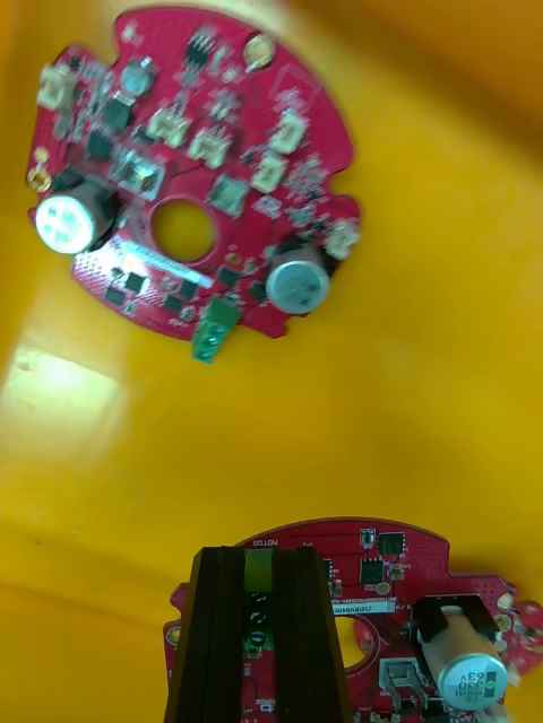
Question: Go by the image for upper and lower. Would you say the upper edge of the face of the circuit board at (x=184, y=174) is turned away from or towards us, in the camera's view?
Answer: towards us

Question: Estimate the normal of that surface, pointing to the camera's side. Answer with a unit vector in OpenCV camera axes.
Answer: [-0.04, 0.58, -0.82]

